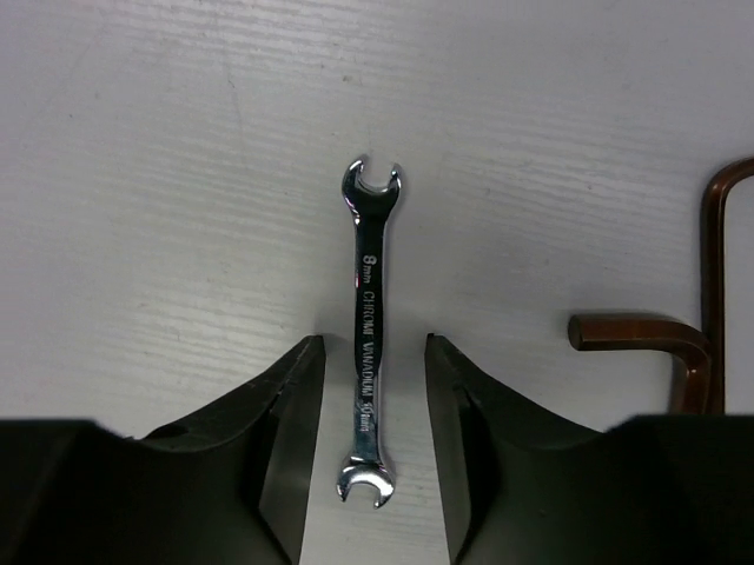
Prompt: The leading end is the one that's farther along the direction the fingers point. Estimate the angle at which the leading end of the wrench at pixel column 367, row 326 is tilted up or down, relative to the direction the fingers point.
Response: 59 deg up

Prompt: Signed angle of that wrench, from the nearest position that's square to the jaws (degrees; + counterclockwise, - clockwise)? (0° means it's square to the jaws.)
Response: -2

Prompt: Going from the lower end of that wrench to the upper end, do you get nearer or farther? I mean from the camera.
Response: nearer

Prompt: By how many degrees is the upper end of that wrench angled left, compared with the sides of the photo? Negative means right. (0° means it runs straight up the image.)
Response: -1

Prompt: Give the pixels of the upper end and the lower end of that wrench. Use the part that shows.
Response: column 369, row 156 and column 365, row 507

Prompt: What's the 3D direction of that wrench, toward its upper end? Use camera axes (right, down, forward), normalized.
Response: x=0.02, y=-0.95, z=-0.30

